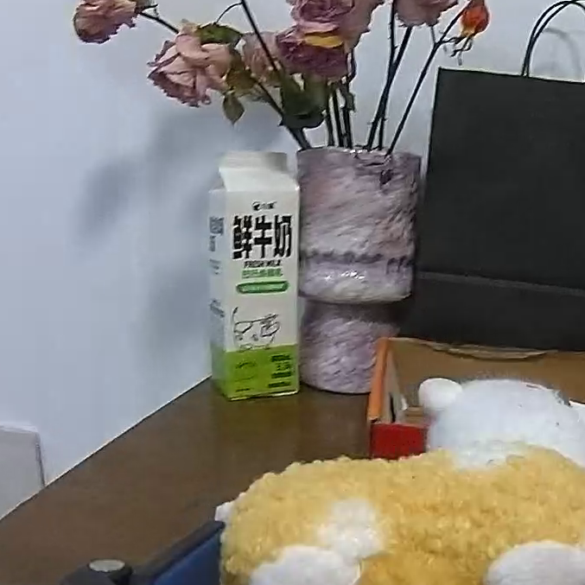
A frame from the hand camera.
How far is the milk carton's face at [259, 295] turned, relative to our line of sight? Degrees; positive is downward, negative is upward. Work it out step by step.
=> Normal (right, down, forward): [0.33, 0.14, -0.93]
Result: 8
